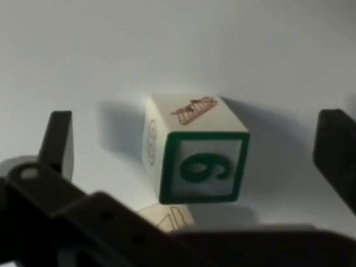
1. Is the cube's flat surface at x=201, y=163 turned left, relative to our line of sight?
No.
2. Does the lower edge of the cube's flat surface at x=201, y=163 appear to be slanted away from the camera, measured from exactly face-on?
Yes.
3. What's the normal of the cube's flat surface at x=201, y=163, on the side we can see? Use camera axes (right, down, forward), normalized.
(0.30, 0.44, -0.84)
